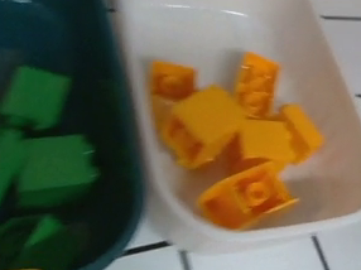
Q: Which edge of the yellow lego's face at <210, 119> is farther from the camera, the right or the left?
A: Right
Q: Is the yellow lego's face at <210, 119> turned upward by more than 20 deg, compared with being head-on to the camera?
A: Yes
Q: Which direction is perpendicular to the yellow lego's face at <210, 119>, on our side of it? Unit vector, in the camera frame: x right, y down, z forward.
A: [0.26, -0.50, -0.83]
